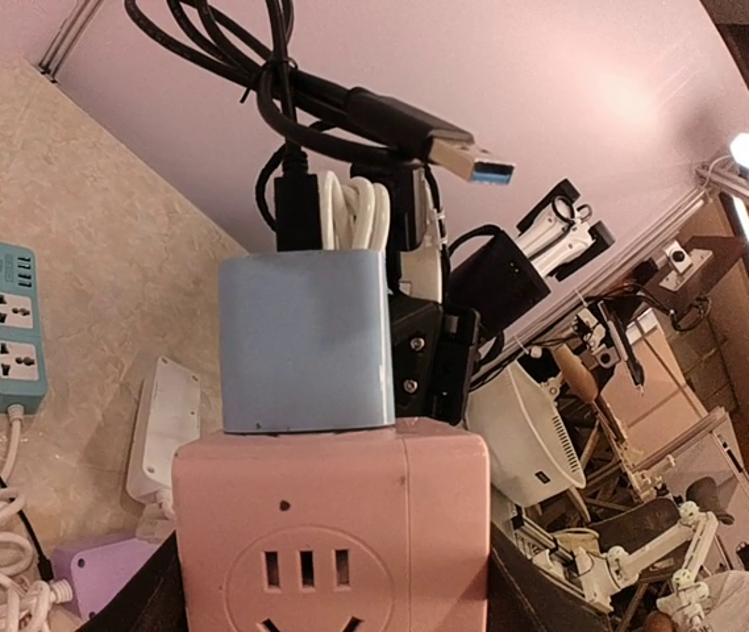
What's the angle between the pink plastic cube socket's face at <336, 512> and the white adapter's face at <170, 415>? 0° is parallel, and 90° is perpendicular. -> 60 degrees
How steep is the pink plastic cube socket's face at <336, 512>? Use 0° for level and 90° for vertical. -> 58 degrees
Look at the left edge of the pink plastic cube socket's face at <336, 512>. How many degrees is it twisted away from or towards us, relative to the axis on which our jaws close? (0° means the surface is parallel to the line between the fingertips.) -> towards us by 2 degrees
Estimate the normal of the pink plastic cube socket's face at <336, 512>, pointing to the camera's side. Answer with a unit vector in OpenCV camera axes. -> x=0.12, y=-0.16, z=-0.98
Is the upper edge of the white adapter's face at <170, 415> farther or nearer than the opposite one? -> farther
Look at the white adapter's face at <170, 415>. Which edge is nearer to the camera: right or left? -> the left edge
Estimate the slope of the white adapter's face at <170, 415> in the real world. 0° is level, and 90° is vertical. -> 2 degrees
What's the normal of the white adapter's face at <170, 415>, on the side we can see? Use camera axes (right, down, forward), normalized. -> x=0.72, y=-0.62, z=-0.33
